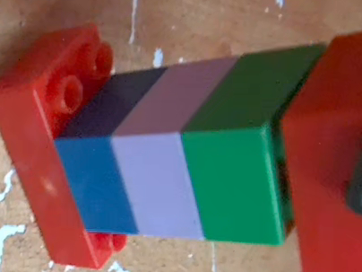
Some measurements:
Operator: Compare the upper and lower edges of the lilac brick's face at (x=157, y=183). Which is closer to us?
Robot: Upper.
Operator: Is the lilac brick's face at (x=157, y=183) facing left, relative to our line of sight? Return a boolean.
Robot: True
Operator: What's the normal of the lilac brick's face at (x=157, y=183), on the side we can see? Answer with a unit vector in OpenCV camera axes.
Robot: x=-0.39, y=0.48, z=-0.79
